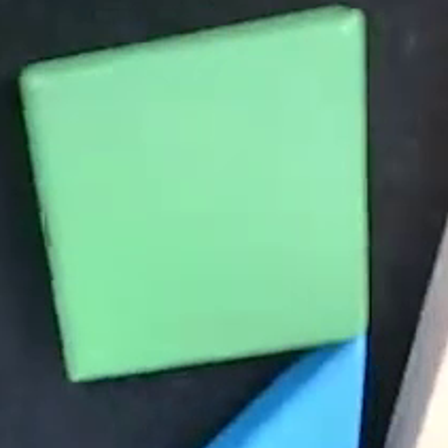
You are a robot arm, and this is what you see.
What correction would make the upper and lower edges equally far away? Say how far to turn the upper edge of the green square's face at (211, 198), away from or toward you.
turn it 14 degrees away from me
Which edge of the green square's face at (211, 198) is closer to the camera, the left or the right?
left
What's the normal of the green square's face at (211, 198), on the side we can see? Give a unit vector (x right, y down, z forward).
[0.17, 0.27, -0.95]
